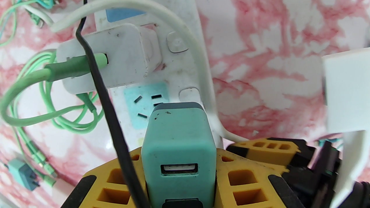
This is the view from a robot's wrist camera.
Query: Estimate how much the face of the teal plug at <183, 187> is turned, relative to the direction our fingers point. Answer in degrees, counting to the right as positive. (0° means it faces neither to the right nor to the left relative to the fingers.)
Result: -3
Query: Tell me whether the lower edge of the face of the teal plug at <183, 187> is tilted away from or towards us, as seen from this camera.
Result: away
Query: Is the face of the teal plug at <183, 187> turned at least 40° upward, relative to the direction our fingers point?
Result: no
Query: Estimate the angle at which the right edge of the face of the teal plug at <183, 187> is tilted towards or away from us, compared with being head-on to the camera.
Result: 1° away
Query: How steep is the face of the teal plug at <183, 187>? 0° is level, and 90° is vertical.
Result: 1°
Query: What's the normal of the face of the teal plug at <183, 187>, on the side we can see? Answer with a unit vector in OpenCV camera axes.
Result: (0.02, 0.30, -0.95)
